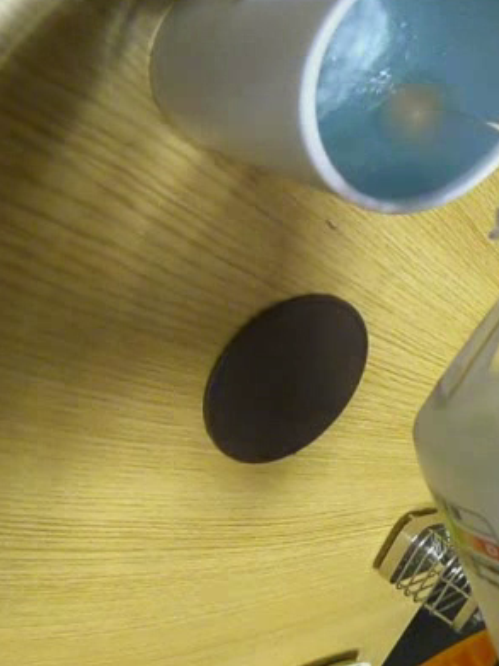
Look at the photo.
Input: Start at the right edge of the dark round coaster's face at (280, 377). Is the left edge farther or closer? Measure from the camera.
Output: closer
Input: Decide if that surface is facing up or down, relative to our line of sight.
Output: down
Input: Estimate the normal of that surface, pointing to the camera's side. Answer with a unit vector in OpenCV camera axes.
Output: (0.48, 0.44, -0.76)
